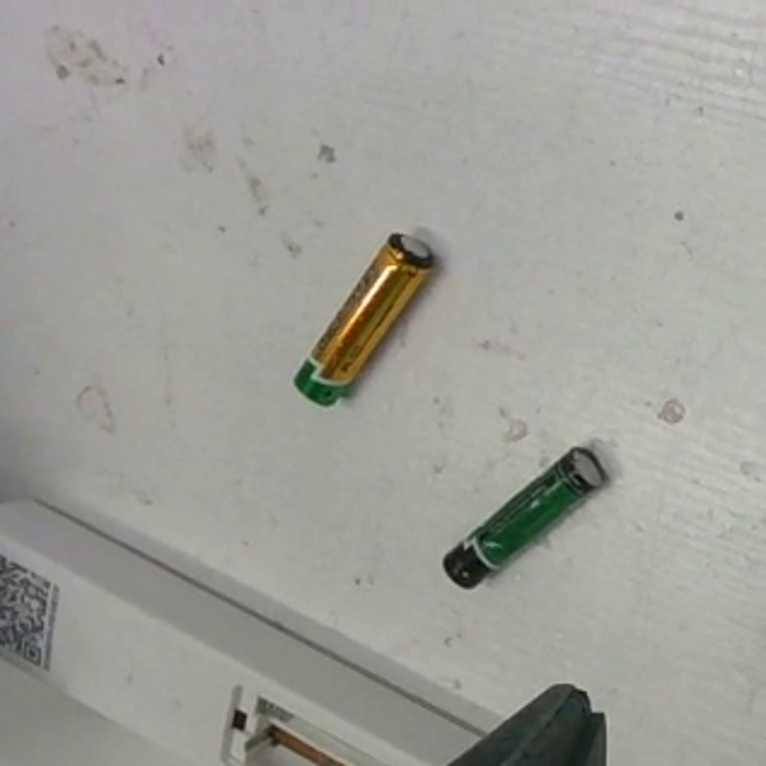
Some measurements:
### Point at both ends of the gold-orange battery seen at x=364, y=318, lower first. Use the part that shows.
x=309, y=398 and x=419, y=239

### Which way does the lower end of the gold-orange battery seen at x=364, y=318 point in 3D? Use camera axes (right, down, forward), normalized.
[-0.51, 0.73, 0.46]

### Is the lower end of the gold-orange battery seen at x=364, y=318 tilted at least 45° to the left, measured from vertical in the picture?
no

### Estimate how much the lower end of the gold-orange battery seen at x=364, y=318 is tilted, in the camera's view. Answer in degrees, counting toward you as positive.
-25

